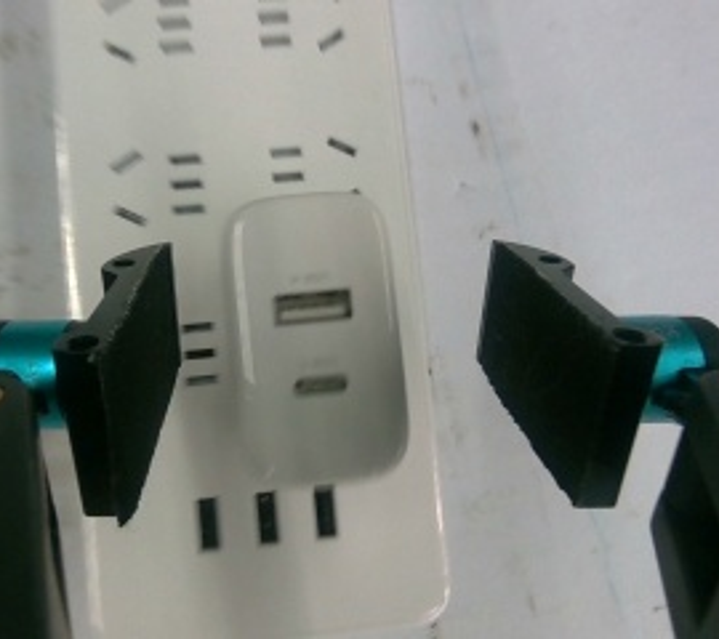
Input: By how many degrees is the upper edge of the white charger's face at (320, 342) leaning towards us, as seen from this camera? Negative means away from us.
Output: -2
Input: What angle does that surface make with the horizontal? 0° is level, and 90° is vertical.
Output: 3°.
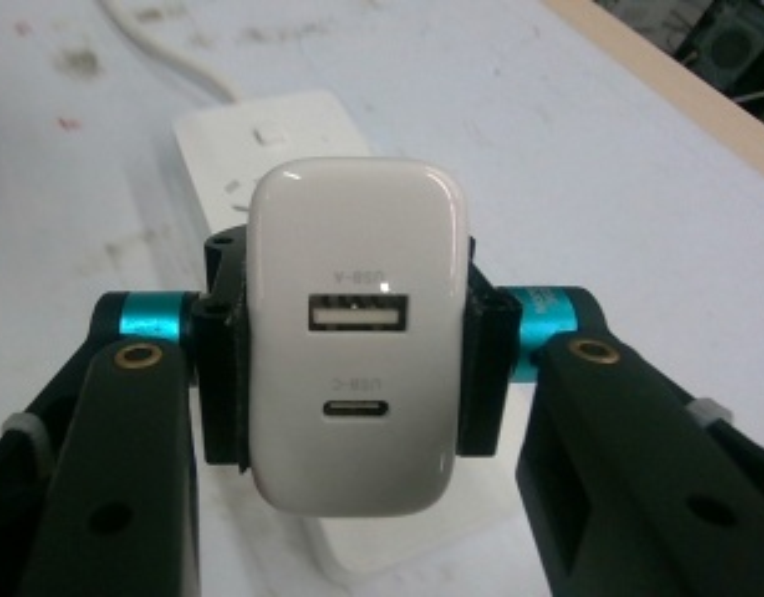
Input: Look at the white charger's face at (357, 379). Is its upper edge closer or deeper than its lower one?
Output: Closer.
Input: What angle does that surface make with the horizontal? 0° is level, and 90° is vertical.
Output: 47°.
